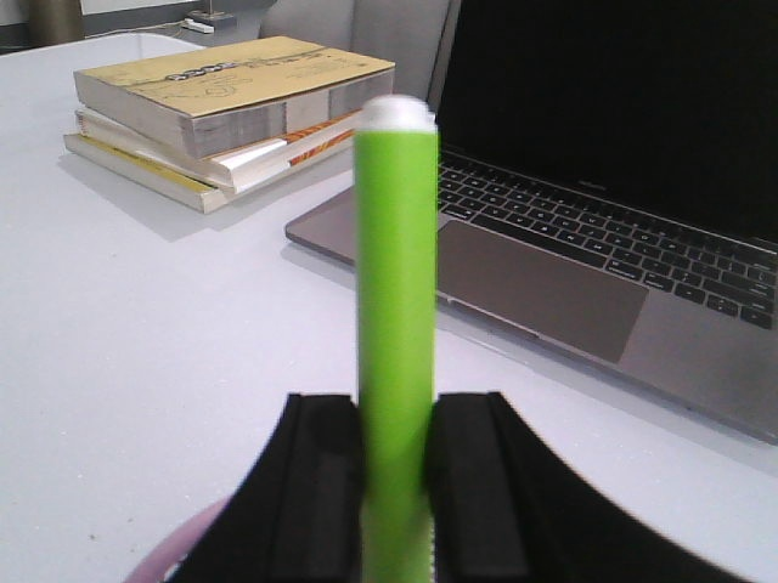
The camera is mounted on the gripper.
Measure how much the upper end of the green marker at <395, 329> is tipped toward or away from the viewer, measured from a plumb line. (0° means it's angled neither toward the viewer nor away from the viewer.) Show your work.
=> Ends: upper <397, 95>; lower <393, 582>
Axis, lower to upper (right, down, forward): (0.01, -0.97, -0.26)
Up: (0.07, -0.80, -0.59)
Result: 21 deg away from the viewer.
